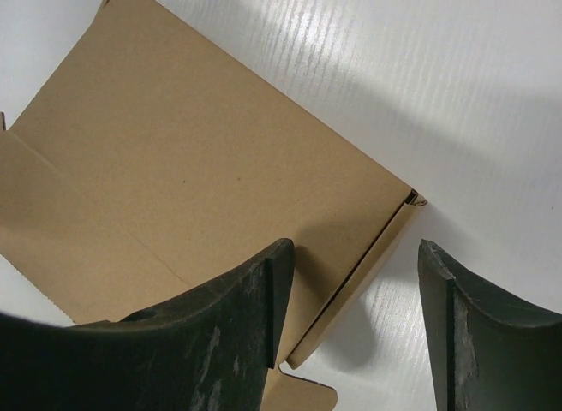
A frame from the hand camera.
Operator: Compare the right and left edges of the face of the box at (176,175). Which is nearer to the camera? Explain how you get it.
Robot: Normal (right, down, forward): (-0.37, -0.05, -0.93)
Result: Right
